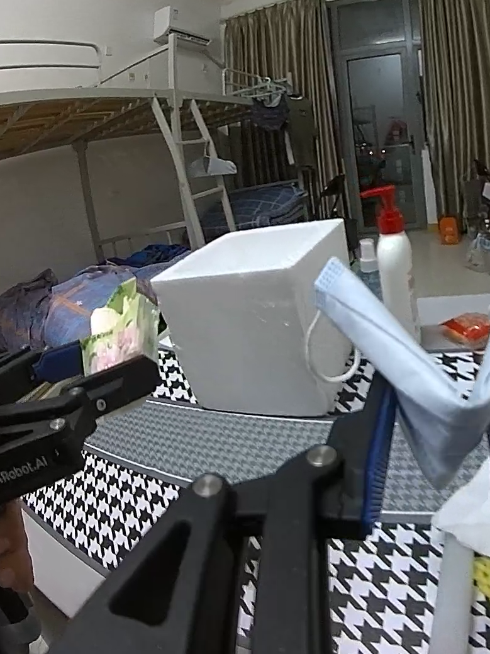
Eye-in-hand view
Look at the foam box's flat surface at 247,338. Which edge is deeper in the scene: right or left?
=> Left.
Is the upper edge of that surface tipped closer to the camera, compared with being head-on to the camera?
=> Yes.
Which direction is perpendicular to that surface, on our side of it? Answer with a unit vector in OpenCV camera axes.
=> [-0.45, 0.48, -0.76]
